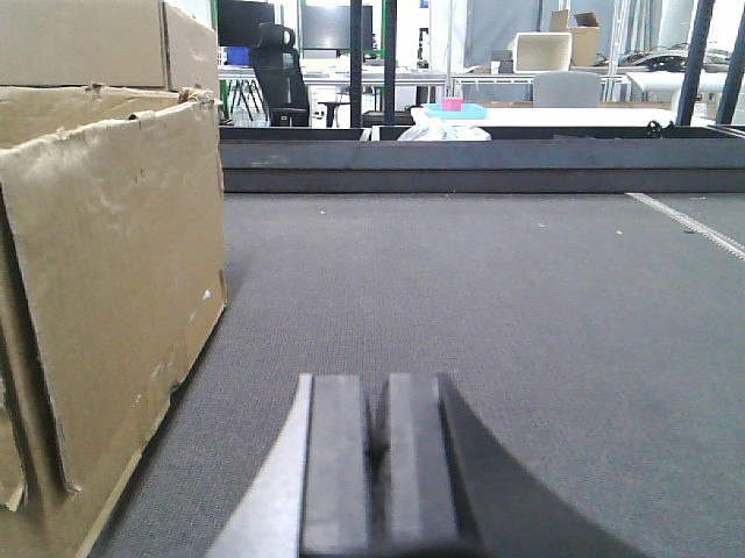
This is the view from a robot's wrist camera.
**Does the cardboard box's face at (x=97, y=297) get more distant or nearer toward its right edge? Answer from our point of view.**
More distant

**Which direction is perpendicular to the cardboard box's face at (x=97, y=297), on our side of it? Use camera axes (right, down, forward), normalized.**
x=1.00, y=0.03, z=0.02

